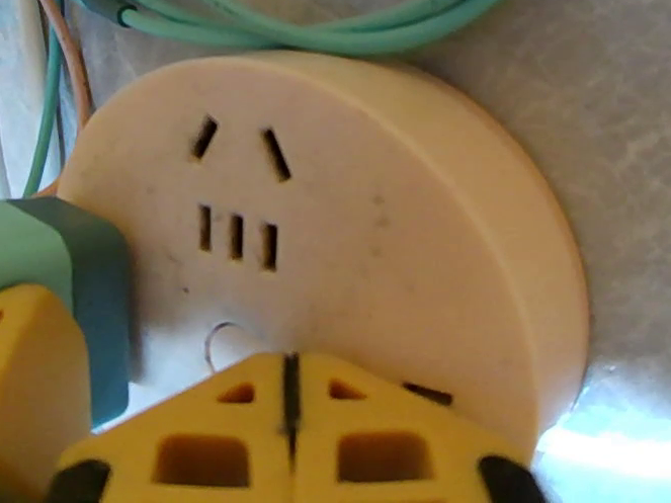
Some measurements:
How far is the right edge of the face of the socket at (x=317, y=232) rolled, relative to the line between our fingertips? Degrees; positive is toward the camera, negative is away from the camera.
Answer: 38
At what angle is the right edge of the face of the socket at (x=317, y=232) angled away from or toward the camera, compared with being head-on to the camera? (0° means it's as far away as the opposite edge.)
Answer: Toward the camera by 36 deg
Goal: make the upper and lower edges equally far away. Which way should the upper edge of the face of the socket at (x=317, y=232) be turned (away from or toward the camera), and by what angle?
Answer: Turn it away from the camera by 17 deg
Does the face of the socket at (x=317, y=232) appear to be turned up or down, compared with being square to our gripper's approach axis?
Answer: Up
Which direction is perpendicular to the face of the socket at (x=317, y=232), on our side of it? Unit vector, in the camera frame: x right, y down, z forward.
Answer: (-0.54, 0.27, -0.79)
